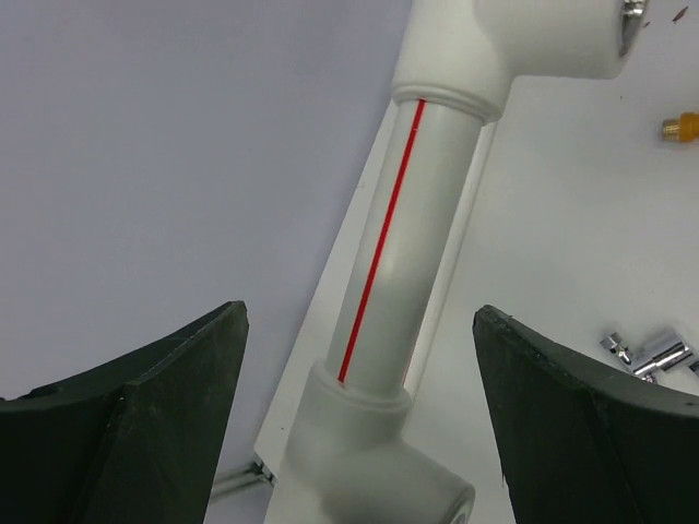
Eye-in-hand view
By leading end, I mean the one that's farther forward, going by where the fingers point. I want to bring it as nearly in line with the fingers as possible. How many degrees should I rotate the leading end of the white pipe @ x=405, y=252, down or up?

turn it down by 48 degrees

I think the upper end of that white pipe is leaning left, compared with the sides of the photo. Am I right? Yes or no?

no

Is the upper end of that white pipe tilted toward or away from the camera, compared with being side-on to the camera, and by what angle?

toward the camera by 5 degrees

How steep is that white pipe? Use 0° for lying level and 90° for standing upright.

1 degree

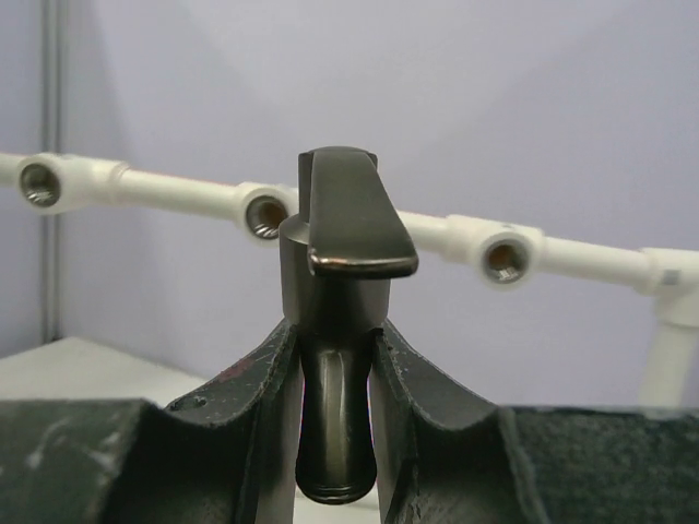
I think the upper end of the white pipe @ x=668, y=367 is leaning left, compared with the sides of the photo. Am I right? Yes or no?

no

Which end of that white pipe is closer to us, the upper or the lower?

the upper end

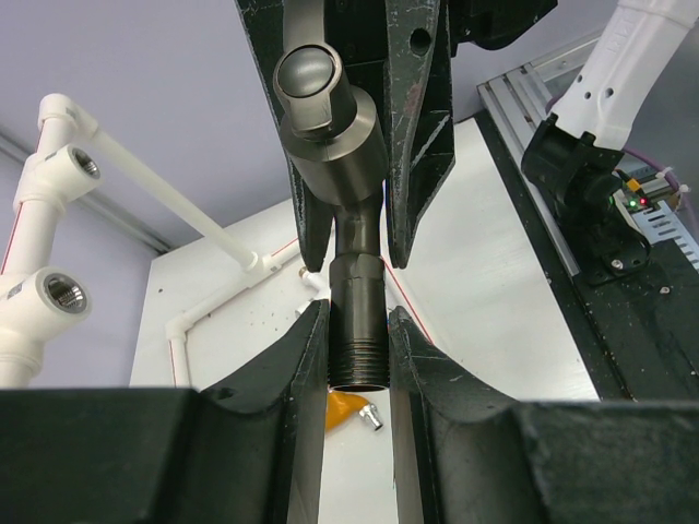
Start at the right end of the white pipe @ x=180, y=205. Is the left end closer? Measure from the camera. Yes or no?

yes

